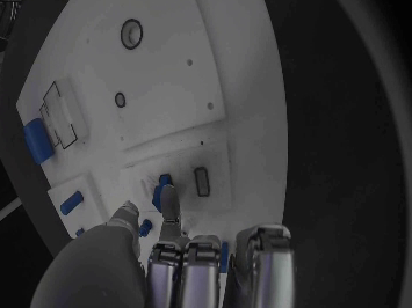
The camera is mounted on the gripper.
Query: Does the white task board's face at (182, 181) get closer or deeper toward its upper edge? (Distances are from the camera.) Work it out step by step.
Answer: Normal (right, down, forward): (-0.16, 0.32, -0.93)
Result: closer
